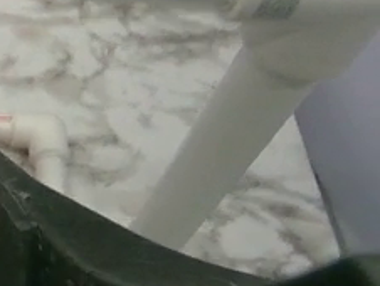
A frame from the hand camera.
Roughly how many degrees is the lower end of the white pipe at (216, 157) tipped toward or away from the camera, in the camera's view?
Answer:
50° away
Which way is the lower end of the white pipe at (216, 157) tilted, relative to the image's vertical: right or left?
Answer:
left
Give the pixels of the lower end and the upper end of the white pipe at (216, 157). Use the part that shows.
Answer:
(153, 243) and (281, 66)
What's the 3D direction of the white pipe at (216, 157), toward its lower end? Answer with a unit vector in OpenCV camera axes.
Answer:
(-0.34, 0.57, 0.75)
